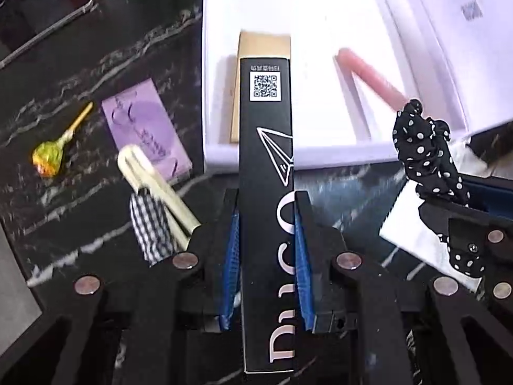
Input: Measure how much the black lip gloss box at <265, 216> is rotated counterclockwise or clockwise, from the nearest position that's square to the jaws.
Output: 1 degree CCW
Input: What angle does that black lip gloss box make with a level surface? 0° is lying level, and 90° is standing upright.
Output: 11 degrees
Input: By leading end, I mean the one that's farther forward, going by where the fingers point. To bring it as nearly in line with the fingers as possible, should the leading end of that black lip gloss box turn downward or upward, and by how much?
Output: turn it 62 degrees down
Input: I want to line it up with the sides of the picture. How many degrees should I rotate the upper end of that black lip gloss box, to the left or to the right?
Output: turn it 1 degree right
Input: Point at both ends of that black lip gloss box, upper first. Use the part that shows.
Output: <264, 57> and <267, 372>
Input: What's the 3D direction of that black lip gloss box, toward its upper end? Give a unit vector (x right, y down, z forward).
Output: x=-0.01, y=-1.00, z=-0.03
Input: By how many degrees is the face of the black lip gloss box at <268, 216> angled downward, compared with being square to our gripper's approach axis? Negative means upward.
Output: -28
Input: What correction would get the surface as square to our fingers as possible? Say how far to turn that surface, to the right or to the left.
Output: turn it 2 degrees left
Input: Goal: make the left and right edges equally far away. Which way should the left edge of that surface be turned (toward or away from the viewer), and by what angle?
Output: turn it 4 degrees away from the viewer
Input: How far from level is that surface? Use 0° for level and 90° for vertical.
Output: 11 degrees
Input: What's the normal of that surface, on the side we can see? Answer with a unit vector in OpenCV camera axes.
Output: x=0.03, y=0.03, z=-1.00
